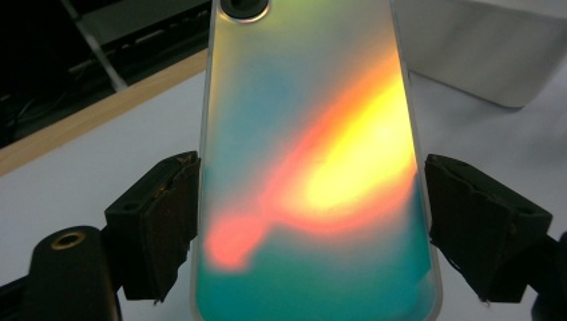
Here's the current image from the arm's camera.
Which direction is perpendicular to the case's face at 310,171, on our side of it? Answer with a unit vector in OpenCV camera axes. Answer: (-0.02, -0.25, -0.97)
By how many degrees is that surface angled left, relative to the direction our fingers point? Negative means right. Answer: 2
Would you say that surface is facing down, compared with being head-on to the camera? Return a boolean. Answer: false
